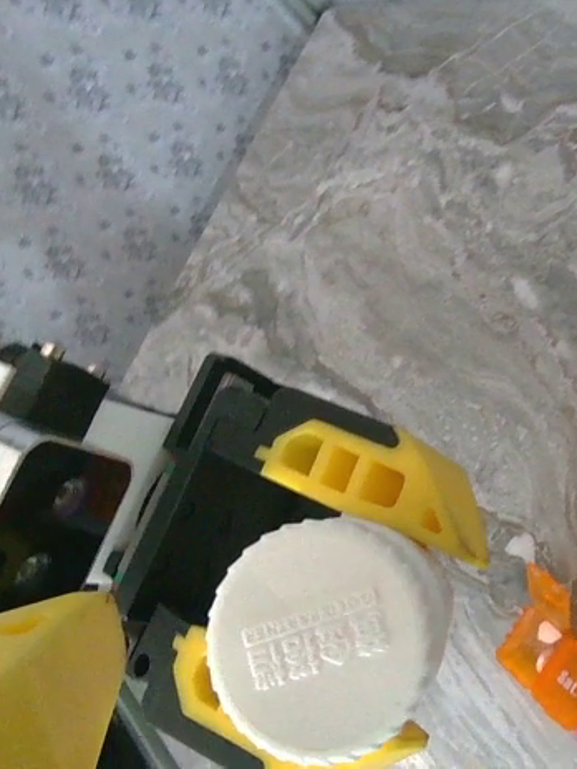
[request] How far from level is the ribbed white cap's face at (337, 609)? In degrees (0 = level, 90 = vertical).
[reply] 29°.
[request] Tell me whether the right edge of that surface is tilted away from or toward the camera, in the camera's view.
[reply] Toward.
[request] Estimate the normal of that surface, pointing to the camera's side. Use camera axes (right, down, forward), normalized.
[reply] (-0.27, -0.24, -0.93)
